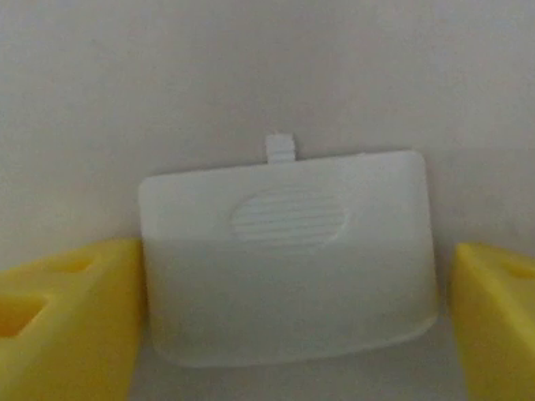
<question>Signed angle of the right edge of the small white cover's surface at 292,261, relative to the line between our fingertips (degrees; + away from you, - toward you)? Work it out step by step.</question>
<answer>Normal (right, down, forward): x=0.01, y=0.33, z=-0.95
Line between the fingertips: x=1.00, y=0.01, z=-0.05
Result: 4</answer>
